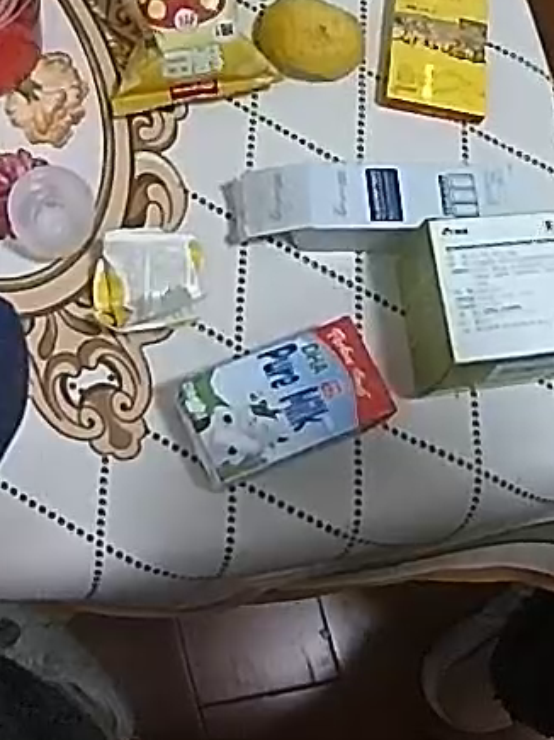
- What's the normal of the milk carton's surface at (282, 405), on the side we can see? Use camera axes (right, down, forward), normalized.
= [0.18, -0.24, -0.95]
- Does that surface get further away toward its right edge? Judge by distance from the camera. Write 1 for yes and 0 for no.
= 1
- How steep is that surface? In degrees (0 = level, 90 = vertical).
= 2 deg
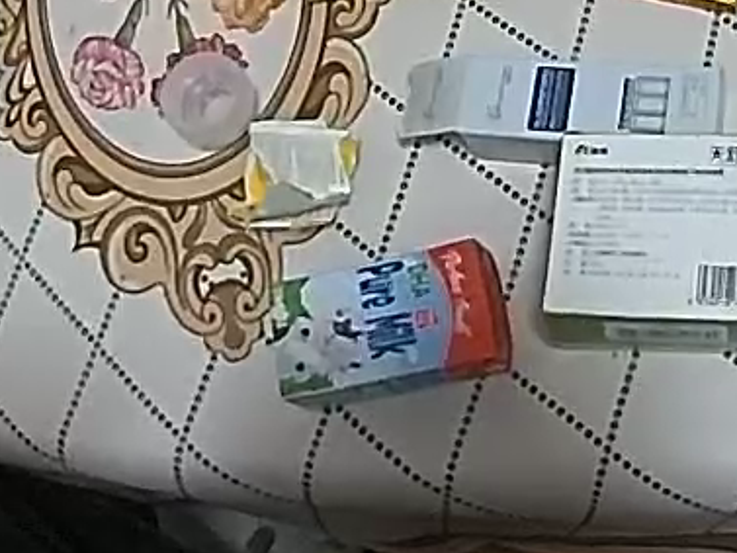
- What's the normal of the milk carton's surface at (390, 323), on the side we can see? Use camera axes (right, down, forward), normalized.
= [-0.26, -0.25, -0.93]
